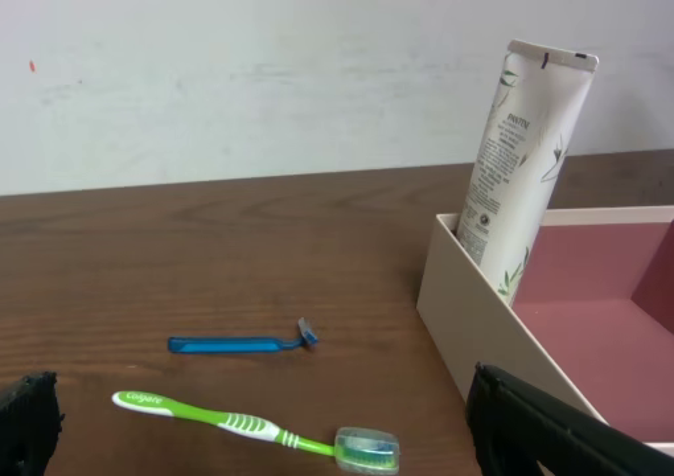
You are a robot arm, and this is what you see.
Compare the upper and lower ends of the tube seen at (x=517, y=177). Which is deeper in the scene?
Lower
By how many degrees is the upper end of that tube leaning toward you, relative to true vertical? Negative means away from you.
-6
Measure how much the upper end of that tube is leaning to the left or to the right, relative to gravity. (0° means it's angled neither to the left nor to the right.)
Left by 1 degree
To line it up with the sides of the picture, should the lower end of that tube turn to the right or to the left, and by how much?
Turn it right by 16 degrees
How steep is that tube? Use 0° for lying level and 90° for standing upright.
84 degrees
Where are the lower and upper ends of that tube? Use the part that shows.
(x=482, y=296) and (x=555, y=41)
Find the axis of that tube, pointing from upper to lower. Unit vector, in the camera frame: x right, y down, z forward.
[-0.09, 0.90, 0.43]
